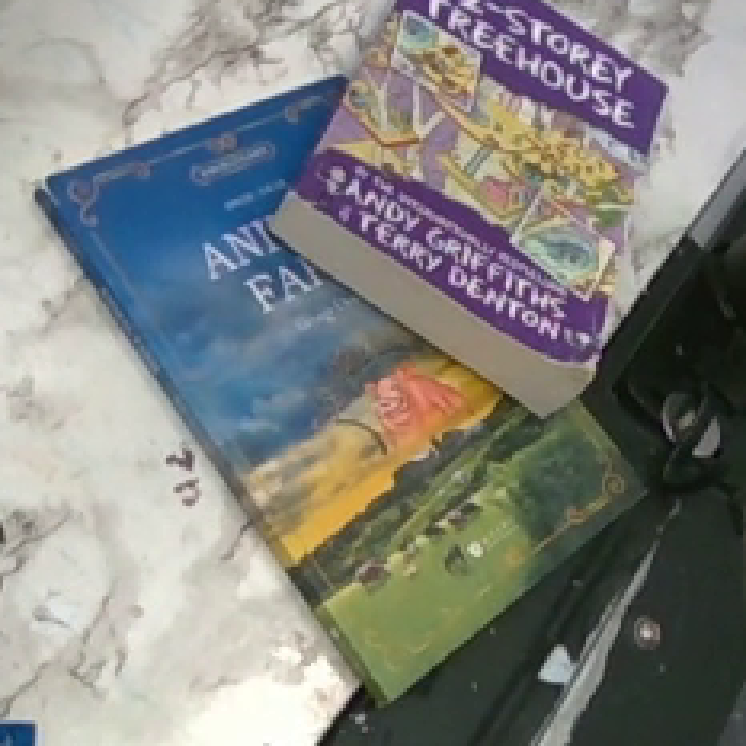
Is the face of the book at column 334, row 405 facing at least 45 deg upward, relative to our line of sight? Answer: nope
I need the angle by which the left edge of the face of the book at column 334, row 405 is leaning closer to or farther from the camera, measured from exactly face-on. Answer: closer by 27 deg
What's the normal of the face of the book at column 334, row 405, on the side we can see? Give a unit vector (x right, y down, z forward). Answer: [0.44, -0.40, -0.80]
